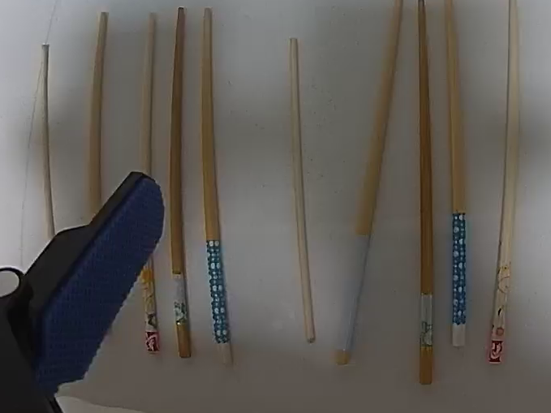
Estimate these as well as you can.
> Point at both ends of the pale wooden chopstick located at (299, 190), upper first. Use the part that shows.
(293, 37) and (310, 342)
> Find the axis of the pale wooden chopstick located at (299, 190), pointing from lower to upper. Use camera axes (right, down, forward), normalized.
x=-0.04, y=-0.99, z=0.11
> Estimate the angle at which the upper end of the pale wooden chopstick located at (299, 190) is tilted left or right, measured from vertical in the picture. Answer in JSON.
{"direction": "left", "degrees": 3}
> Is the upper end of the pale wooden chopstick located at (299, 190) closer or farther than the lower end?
Farther.
